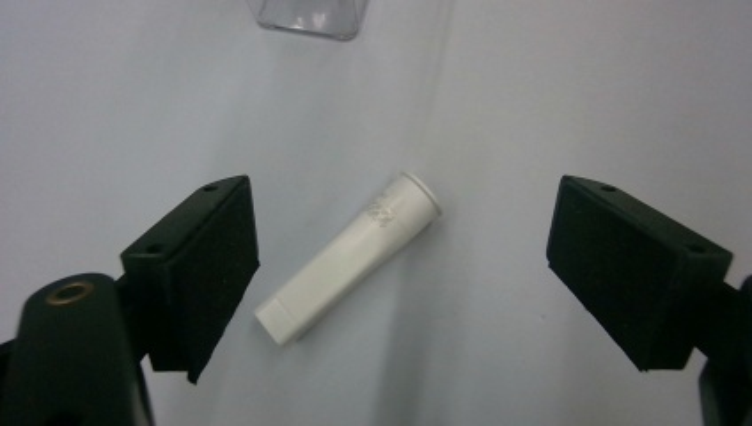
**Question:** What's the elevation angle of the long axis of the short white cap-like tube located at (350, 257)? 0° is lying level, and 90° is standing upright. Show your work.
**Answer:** Ends: left (268, 333); right (427, 186)
Axis, right to left (right, down, forward): x=-0.74, y=0.67, z=-0.06
Up: x=-0.07, y=-0.23, z=-0.97
Result: 3 deg

